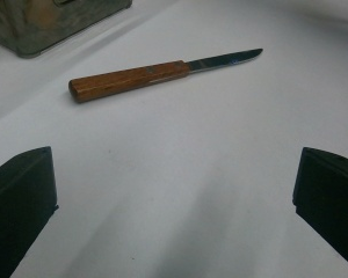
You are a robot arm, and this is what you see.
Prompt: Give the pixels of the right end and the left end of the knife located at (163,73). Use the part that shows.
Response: (262,52) and (70,93)

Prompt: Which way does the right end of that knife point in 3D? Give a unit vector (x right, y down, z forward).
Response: (0.80, -0.29, 0.53)

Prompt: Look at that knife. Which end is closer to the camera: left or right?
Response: Left

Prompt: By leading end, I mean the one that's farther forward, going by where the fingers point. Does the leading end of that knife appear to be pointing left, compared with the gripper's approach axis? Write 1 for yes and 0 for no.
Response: 0

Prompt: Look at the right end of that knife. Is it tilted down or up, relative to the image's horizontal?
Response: Up

